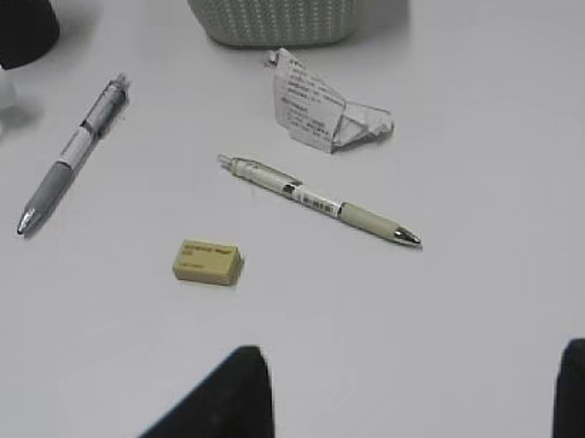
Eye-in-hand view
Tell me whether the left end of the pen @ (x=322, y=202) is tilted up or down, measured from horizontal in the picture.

up

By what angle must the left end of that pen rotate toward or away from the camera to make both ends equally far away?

turn it toward the camera by 23°

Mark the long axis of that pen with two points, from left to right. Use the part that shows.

(x=218, y=157) and (x=420, y=244)

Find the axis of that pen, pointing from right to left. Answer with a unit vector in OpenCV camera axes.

x=-0.83, y=-0.37, z=0.41

